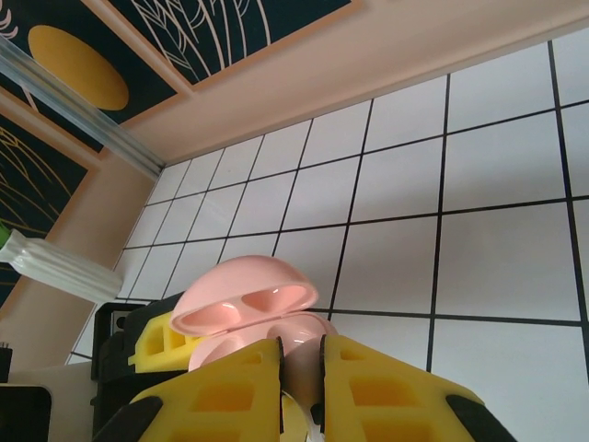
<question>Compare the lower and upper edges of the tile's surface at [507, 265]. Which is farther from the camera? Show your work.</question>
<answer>Normal (right, down, forward): x=-0.57, y=-0.51, z=-0.65
Result: upper</answer>
